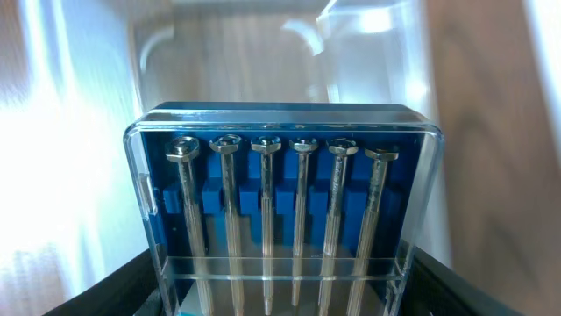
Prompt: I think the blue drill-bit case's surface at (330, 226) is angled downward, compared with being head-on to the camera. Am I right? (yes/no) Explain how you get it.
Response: Normal (right, down, forward): [-0.01, 0.37, -0.93]
Result: yes

